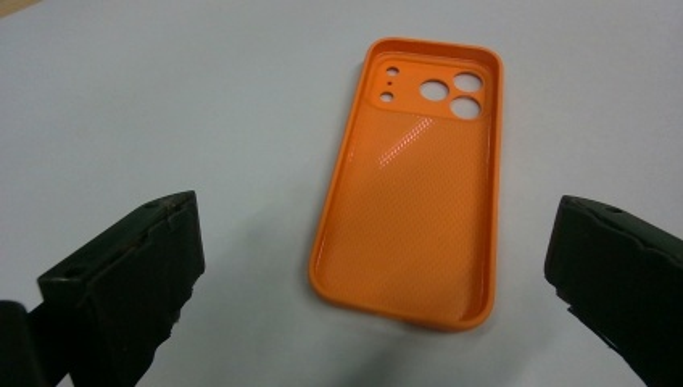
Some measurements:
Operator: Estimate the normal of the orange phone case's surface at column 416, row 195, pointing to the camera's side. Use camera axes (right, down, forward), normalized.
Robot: x=-0.05, y=-0.47, z=-0.88
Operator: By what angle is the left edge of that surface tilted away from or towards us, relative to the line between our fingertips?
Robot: 3 deg away
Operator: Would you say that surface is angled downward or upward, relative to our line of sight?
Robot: Up
